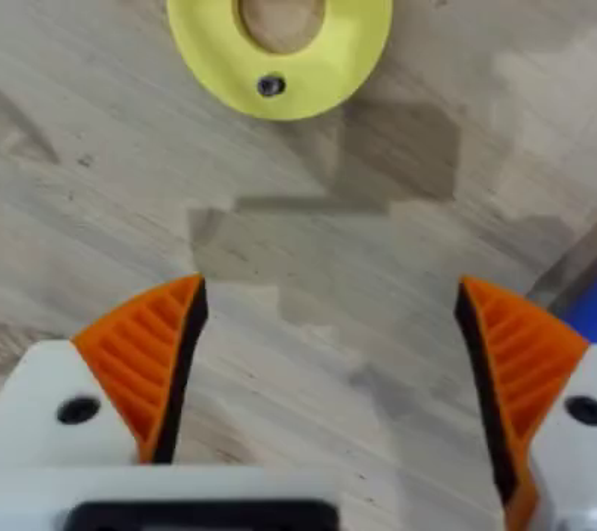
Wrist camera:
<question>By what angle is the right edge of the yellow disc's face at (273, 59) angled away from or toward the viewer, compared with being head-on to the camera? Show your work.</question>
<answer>Normal (right, down, forward): x=-0.08, y=0.45, z=-0.89
Result: 7° toward</answer>
